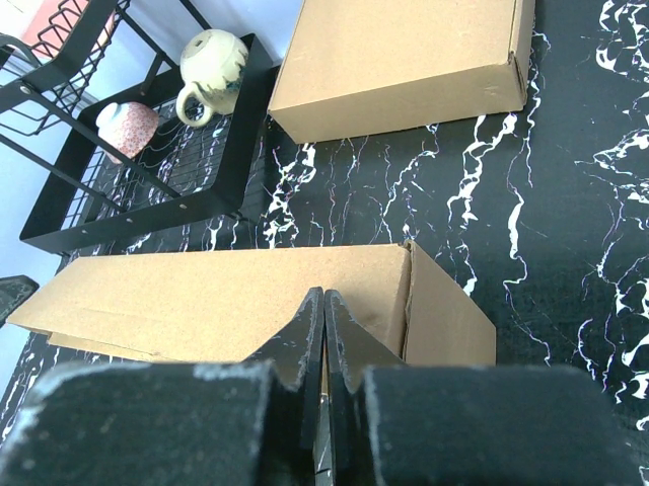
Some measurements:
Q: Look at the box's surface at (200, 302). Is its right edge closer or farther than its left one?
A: closer
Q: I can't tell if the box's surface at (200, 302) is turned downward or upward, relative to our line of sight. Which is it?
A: upward
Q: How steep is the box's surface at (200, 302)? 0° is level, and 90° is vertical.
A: 17 degrees
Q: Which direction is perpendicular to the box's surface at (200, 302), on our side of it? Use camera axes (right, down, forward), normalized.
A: [-0.43, -0.64, -0.64]
